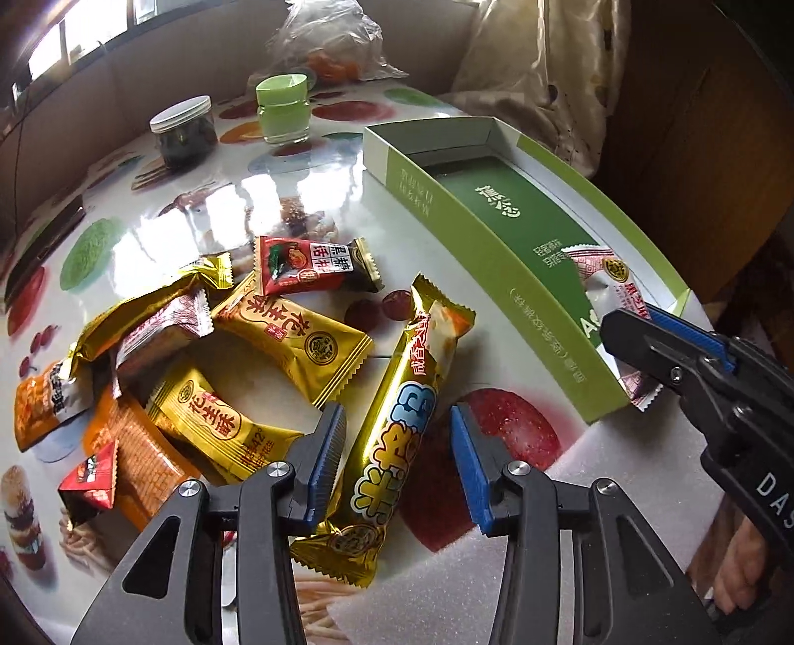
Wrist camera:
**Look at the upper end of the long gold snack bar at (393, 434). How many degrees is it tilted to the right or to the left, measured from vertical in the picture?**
23° to the right.

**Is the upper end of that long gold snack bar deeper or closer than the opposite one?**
Deeper.

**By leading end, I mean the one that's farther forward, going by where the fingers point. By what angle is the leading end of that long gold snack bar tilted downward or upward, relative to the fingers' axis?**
45° upward.

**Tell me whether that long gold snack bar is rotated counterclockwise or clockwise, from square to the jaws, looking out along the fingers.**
Clockwise.

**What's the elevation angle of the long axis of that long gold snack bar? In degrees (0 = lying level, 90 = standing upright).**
1°.

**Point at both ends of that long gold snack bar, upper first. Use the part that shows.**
(451, 286) and (330, 577)

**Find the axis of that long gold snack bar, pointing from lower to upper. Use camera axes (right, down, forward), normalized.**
[0.36, -0.79, 0.50]

